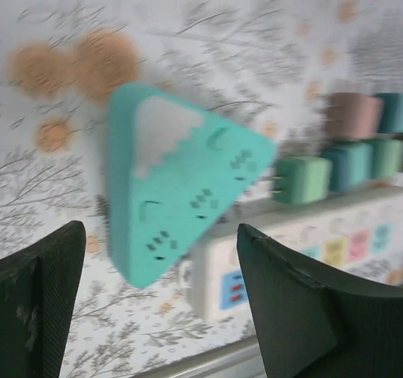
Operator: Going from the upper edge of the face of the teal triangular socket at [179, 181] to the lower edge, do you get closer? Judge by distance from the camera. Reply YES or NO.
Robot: NO
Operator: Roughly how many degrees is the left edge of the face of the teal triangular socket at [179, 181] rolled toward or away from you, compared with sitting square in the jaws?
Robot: toward by 33°
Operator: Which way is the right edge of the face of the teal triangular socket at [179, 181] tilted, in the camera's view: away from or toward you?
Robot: away
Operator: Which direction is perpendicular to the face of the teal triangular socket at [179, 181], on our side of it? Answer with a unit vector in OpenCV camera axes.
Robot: x=0.64, y=0.33, z=-0.70
